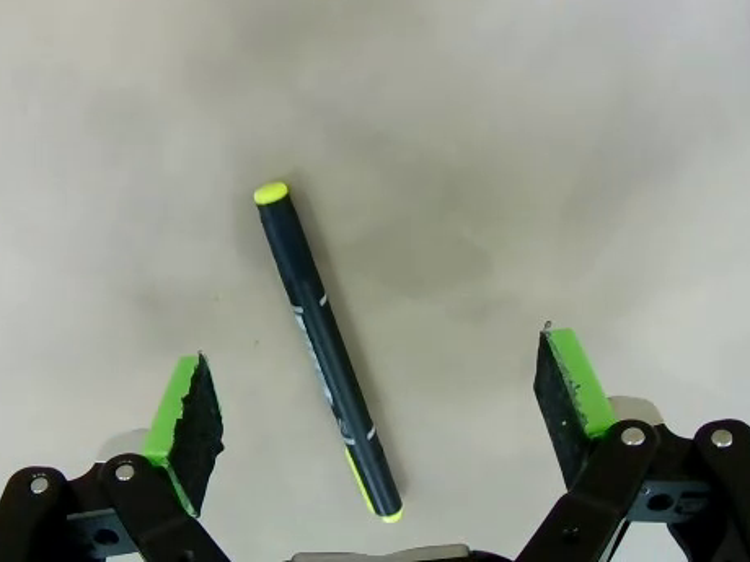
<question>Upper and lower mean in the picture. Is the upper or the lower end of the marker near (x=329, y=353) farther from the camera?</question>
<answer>the lower end</answer>
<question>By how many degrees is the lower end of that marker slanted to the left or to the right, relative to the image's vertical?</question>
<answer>to the right by 20 degrees</answer>
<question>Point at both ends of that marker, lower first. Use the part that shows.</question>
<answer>(x=392, y=522) and (x=269, y=183)</answer>
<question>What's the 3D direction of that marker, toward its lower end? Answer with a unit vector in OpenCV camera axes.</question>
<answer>x=0.25, y=0.85, z=0.46</answer>
